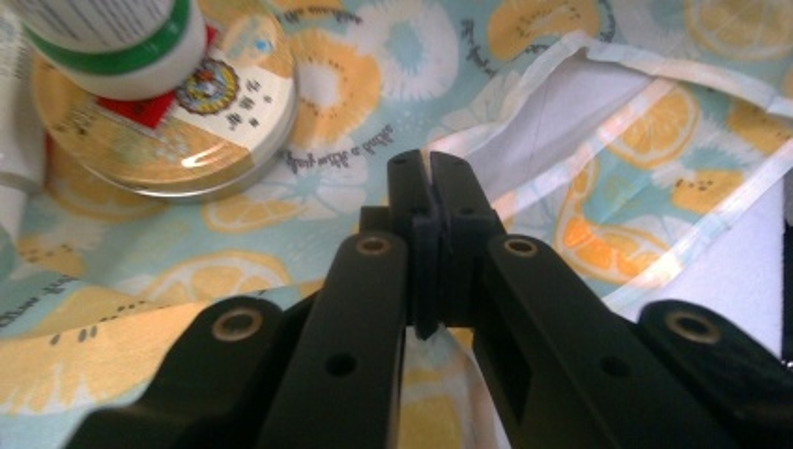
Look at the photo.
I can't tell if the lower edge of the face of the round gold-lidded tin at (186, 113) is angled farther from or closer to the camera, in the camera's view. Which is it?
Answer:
closer
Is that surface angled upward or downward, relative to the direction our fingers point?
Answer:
up
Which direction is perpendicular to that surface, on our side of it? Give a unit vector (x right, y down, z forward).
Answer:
x=0.16, y=-0.21, z=-0.96
